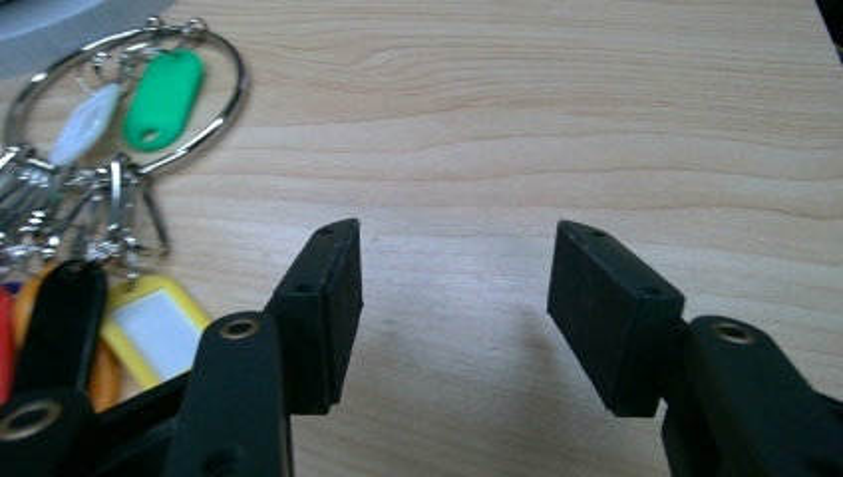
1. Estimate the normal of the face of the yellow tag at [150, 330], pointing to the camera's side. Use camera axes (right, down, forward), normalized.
[0.18, -0.69, -0.70]
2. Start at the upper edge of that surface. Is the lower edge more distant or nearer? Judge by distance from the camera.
nearer
